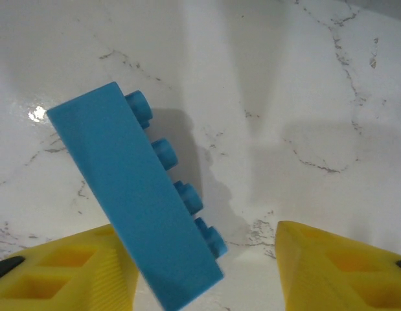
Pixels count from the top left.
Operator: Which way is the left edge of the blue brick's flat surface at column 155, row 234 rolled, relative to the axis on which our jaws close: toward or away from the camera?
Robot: toward the camera
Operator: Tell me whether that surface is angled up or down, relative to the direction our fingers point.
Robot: up
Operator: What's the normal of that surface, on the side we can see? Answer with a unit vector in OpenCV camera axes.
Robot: (0.18, 0.04, -0.98)
